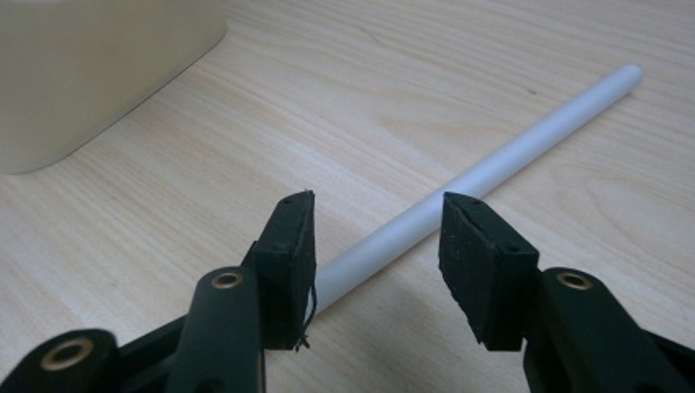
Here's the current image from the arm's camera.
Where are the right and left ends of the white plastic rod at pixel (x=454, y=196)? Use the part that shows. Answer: (x=640, y=68) and (x=308, y=296)
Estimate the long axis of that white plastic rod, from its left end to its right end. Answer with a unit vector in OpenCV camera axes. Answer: (0.82, -0.50, 0.30)
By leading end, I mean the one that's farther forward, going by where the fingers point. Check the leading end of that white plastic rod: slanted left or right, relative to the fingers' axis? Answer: right
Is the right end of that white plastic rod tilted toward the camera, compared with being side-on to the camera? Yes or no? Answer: no
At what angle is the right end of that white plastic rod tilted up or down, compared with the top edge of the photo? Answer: 34 degrees up
